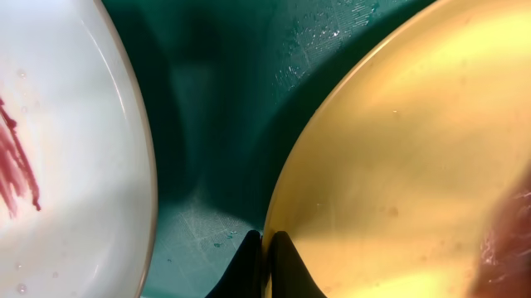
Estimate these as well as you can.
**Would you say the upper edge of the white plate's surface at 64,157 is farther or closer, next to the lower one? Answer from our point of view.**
Closer.

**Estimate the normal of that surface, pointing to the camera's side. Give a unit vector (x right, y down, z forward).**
[0.09, 0.24, -0.97]

